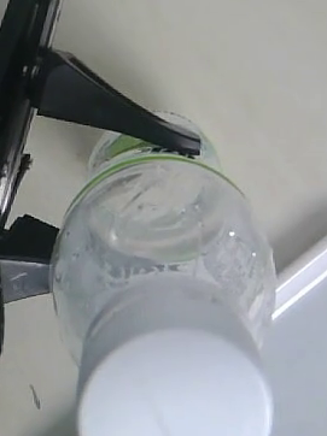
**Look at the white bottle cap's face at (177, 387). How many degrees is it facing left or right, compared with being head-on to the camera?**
2° left

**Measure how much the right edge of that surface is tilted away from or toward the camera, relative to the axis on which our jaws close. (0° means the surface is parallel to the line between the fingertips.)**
4° toward the camera

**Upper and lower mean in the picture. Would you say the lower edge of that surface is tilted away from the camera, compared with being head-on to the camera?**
Yes

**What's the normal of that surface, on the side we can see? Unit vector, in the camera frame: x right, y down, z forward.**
[-0.05, 0.16, -0.99]

